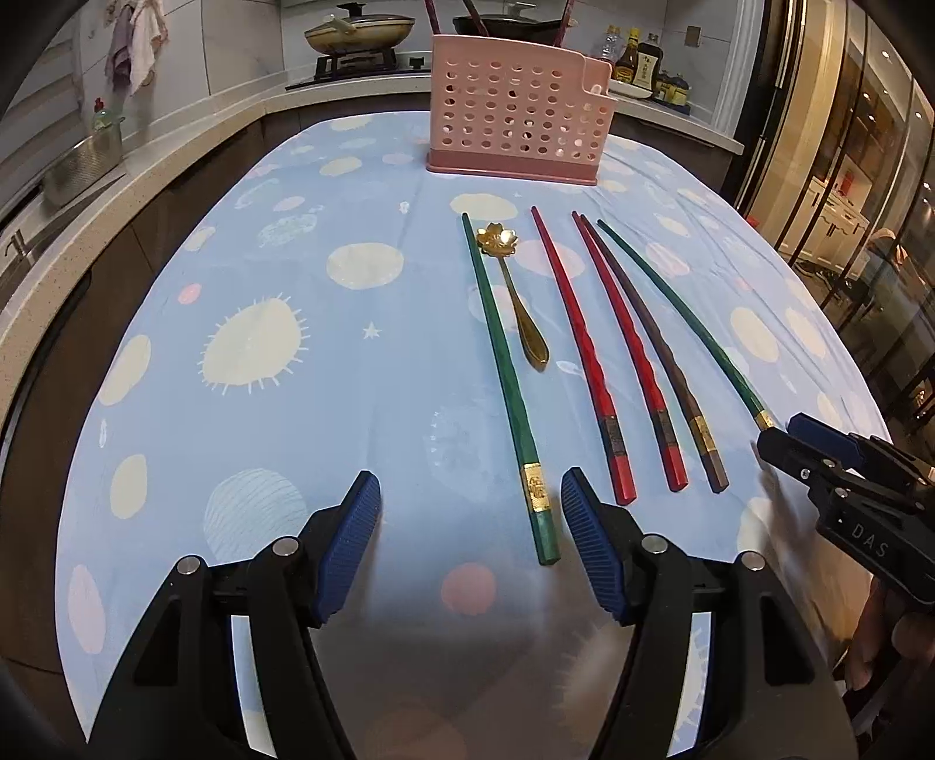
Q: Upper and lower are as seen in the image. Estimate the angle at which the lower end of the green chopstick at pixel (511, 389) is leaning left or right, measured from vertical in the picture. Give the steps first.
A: Ends: lower (551, 565); upper (464, 214)
Result: right by 14 degrees
